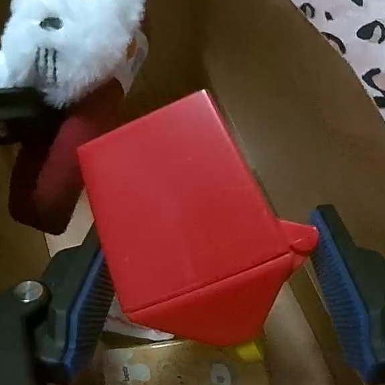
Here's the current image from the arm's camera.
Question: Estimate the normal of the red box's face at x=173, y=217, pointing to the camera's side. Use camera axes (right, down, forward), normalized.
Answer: (-0.20, -0.16, -0.97)

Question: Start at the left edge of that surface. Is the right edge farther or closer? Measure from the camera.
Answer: Closer

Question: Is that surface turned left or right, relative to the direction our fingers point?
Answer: Left

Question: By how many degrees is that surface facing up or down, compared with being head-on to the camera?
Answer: Up by 6°

